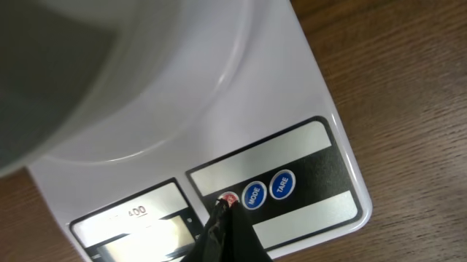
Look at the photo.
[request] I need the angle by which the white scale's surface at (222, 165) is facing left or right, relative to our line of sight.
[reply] left by 8°
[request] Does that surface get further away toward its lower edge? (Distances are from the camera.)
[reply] yep
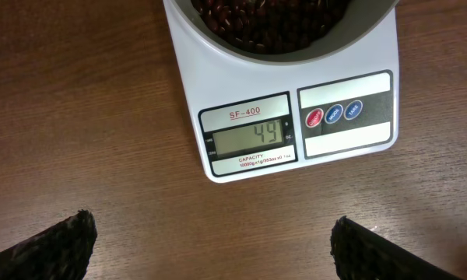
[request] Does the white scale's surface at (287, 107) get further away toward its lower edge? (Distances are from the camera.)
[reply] yep
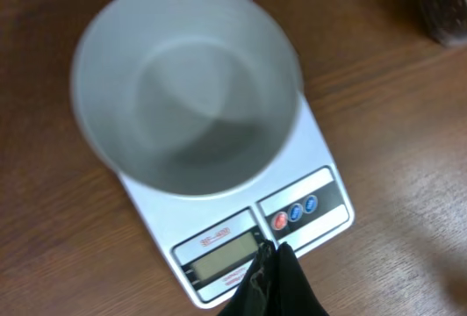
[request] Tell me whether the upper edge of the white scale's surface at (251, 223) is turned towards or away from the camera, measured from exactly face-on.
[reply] towards
